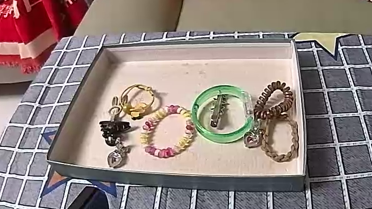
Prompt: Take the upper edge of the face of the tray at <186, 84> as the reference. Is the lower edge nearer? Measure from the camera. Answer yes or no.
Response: Yes

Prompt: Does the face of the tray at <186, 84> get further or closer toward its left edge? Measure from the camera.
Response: Further

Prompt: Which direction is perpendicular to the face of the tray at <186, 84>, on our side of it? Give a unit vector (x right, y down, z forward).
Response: (-0.19, -0.66, -0.72)

